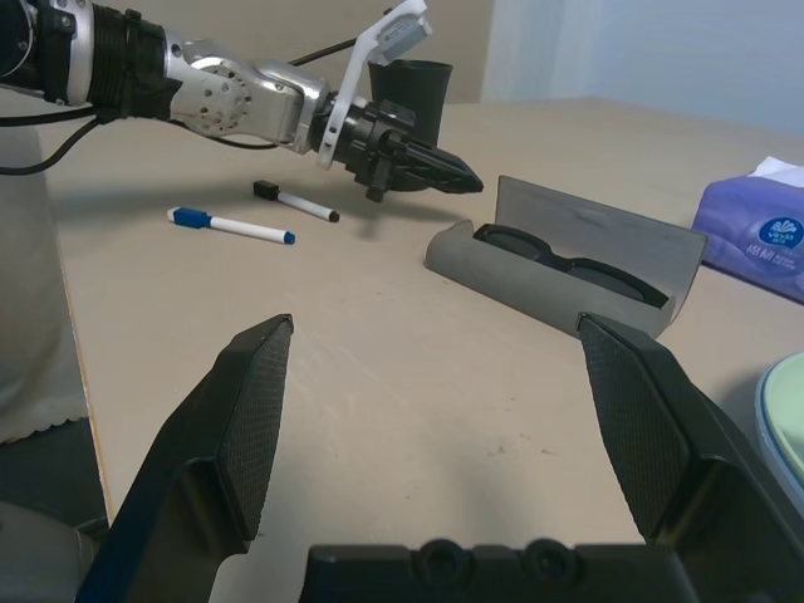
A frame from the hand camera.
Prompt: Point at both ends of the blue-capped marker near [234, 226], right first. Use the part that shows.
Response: [295, 239] and [168, 213]

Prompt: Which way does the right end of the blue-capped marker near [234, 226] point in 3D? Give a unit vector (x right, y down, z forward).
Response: x=0.95, y=0.21, z=-0.21

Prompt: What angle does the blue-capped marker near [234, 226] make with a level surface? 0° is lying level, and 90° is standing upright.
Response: 1°

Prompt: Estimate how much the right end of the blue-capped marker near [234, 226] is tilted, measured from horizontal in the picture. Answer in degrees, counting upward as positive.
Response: -12

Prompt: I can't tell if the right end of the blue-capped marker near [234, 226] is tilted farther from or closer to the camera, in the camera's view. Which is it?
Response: closer

